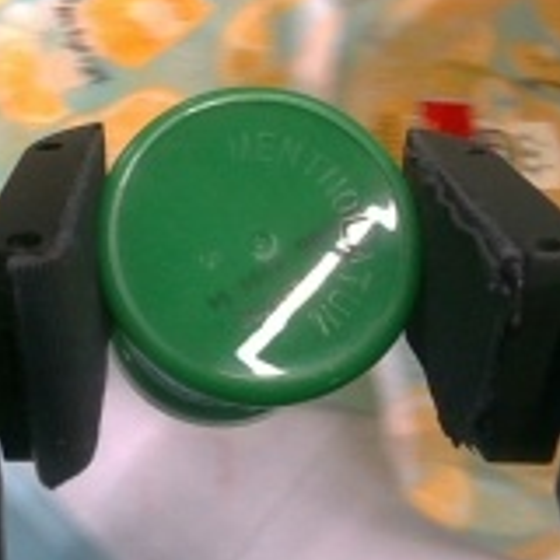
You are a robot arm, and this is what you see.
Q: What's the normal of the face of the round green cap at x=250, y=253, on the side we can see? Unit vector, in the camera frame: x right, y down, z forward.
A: [0.18, -0.24, -0.95]
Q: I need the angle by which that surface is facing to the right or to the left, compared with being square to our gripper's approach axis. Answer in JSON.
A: {"direction": "right", "degrees": 6}
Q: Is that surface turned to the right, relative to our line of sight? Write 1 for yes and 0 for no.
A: 1
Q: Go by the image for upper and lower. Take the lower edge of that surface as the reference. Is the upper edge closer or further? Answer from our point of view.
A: Further
